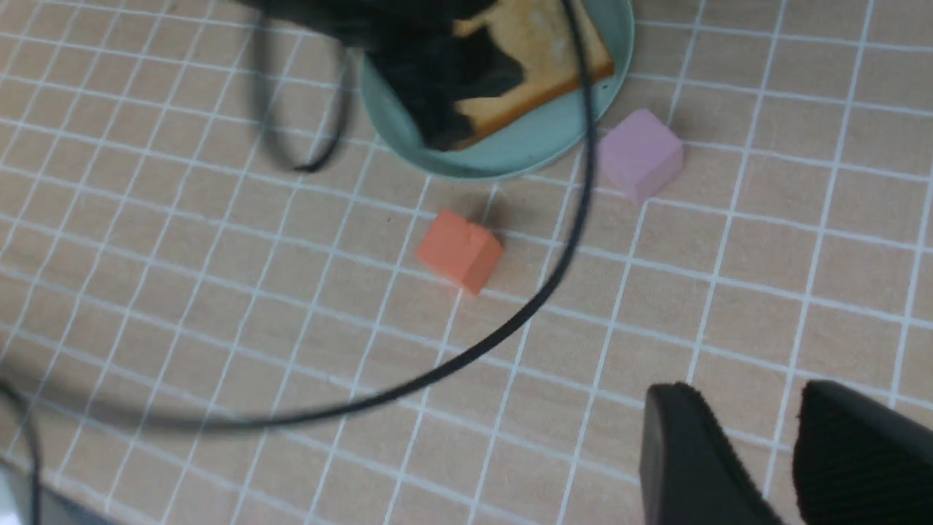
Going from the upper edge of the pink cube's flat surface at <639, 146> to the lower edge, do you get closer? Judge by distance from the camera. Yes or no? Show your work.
Normal (right, down, forward): (-0.31, -0.28, -0.91)
Result: yes
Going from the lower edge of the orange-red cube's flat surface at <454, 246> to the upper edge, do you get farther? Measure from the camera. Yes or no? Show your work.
Normal (right, down, forward): (-0.29, -0.26, -0.92)
Result: yes
